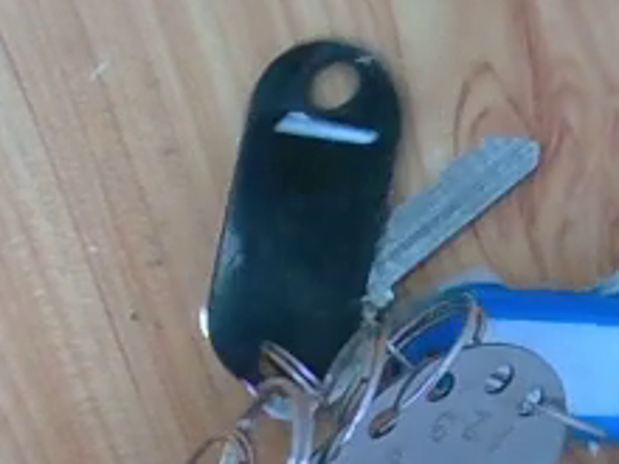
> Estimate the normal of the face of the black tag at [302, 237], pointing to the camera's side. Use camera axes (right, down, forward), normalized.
(0.10, 0.04, -0.99)
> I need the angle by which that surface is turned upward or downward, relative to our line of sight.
Down by 2°.
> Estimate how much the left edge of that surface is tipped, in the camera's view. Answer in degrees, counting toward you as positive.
5
